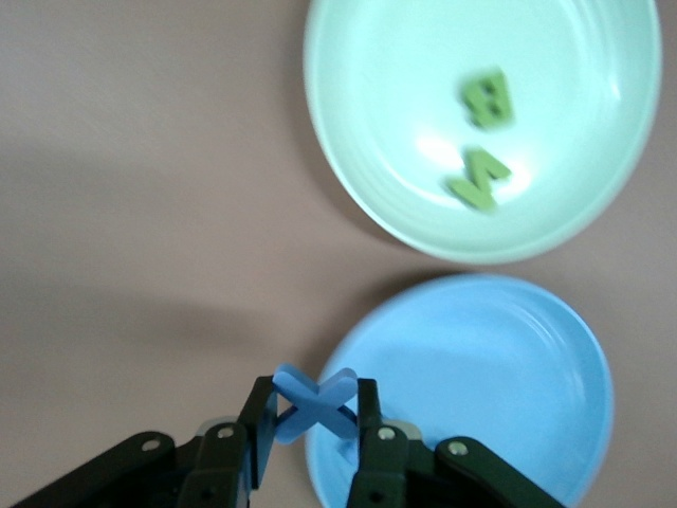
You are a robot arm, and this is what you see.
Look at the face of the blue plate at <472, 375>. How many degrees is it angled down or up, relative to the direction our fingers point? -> 6 degrees down.
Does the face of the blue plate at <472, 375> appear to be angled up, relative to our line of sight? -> No.
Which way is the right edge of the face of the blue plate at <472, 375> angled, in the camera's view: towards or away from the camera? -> Away.
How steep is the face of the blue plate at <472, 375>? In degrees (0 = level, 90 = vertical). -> 1 degree.
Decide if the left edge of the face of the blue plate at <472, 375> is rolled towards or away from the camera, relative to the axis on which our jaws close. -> Towards.
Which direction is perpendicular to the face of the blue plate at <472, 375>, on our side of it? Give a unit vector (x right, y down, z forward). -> x=0.13, y=0.18, z=-0.98
